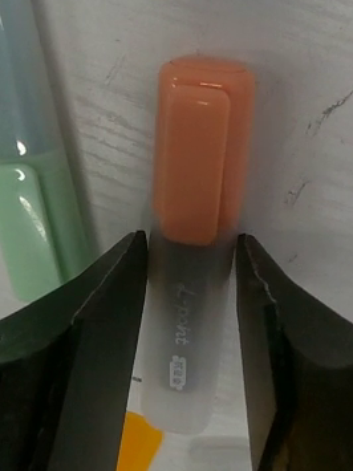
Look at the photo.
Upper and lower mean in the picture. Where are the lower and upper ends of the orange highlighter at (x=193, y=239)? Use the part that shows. (x=177, y=432) and (x=208, y=57)
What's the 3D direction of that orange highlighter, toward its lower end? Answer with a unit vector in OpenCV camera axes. (-0.05, 0.83, 0.55)
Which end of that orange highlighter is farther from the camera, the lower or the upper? Lower
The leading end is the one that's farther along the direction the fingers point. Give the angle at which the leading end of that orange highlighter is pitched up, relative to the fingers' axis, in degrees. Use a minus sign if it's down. 67
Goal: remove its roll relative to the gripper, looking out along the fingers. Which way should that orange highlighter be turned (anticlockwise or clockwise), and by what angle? Turn it anticlockwise by 5°
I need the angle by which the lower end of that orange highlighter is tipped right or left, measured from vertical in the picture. Left by 5°
